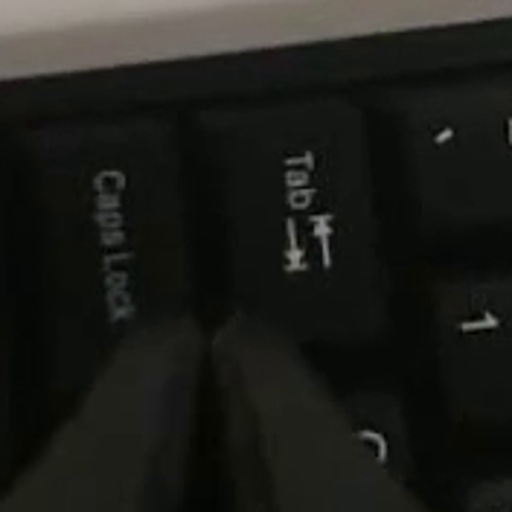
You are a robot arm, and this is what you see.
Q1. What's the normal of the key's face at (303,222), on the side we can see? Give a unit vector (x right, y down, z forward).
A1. [0.03, -0.13, -0.99]

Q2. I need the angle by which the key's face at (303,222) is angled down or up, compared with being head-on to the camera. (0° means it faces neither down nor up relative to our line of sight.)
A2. up by 9 deg

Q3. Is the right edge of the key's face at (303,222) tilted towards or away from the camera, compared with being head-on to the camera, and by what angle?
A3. away from the camera by 4 deg

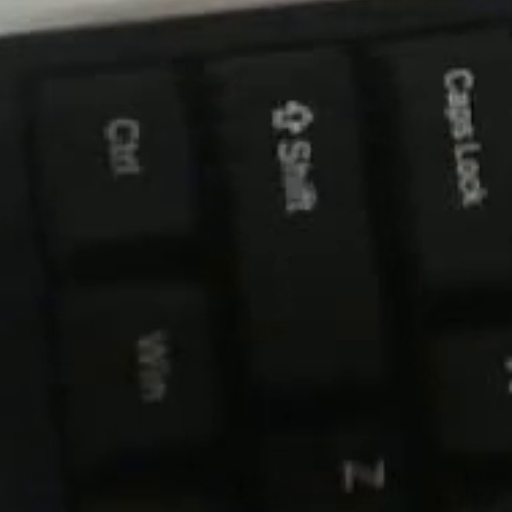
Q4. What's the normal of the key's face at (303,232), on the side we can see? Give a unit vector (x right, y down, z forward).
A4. [-0.18, -0.18, -0.97]

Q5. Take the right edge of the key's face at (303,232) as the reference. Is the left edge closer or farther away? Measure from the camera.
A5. farther away

